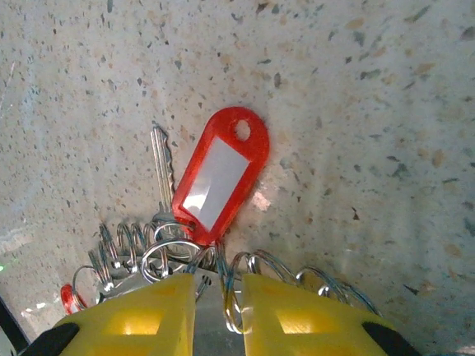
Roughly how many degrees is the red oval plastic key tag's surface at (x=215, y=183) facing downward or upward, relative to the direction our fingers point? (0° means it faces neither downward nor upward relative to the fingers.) 12° upward
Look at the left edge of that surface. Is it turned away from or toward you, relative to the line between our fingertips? away from me
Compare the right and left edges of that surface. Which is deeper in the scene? the left edge
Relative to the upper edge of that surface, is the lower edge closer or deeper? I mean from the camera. deeper
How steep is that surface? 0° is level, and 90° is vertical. 3°
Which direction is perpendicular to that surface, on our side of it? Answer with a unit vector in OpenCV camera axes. (-0.53, 0.23, -0.82)
